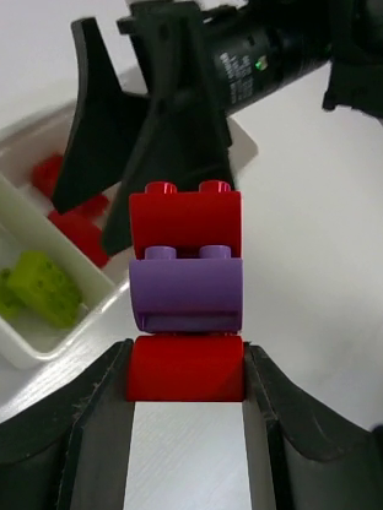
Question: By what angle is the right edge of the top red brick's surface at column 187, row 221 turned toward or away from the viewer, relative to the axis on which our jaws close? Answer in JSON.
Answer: {"direction": "toward", "degrees": 3}

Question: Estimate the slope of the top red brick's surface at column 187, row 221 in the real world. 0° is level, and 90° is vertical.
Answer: 50°

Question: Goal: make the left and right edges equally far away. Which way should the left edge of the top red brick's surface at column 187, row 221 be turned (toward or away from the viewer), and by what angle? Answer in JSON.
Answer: {"turn": "toward", "degrees": 6}

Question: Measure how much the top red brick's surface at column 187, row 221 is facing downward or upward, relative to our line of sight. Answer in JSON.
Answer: {"direction": "down", "degrees": 8}

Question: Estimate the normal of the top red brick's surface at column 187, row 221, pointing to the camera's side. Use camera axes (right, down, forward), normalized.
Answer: (-0.09, 0.21, -0.97)

